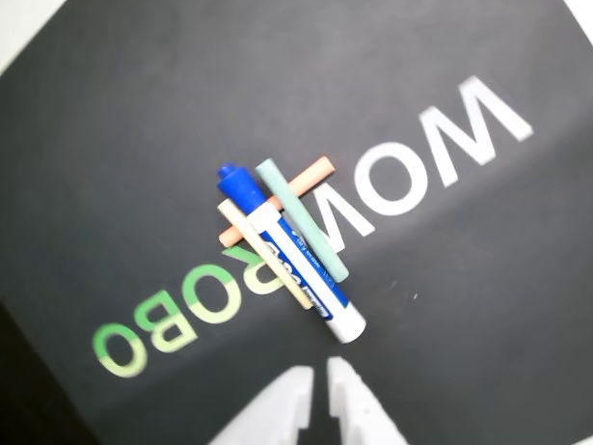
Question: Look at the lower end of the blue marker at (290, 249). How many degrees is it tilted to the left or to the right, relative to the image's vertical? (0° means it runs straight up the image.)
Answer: To the right by 38 degrees.

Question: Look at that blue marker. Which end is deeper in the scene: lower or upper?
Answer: The lower end.

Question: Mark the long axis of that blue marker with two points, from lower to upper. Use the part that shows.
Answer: (357, 337) and (224, 165)

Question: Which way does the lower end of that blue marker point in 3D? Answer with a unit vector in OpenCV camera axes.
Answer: x=0.60, y=0.79, z=0.15

